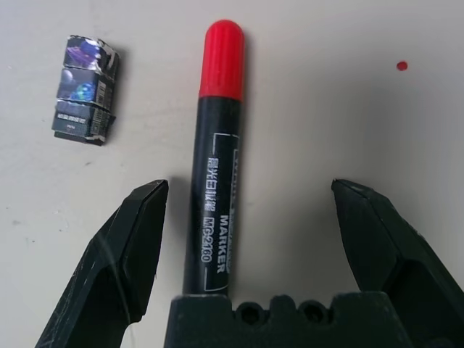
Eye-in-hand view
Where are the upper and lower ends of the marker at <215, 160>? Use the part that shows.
<225, 20> and <206, 294>
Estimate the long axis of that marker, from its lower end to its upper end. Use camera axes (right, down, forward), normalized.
x=0.07, y=-1.00, z=0.02
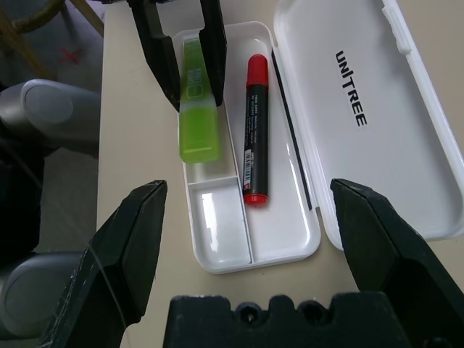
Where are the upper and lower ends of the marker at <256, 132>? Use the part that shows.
<258, 54> and <254, 206>
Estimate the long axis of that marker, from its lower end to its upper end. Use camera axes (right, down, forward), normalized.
x=0.05, y=-0.96, z=0.29
